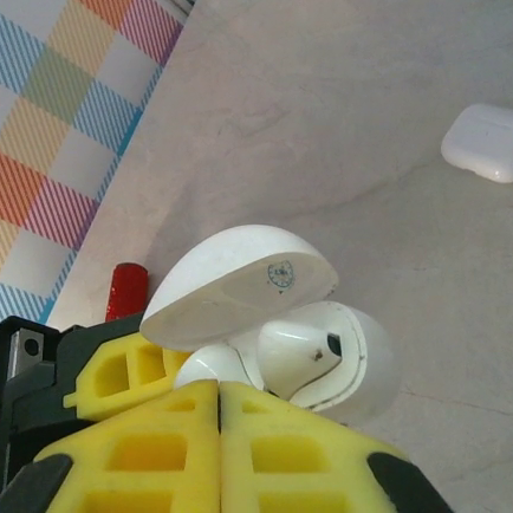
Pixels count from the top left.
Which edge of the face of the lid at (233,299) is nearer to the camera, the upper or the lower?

the upper edge

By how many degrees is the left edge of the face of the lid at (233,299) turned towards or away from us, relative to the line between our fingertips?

1° away from us

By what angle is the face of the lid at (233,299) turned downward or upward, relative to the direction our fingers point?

17° downward

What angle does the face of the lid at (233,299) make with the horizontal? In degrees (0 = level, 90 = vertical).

79°

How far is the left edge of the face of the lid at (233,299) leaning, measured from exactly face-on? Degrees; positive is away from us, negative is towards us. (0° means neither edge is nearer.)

-1

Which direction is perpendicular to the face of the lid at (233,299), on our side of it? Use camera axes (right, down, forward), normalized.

x=0.05, y=0.72, z=-0.69

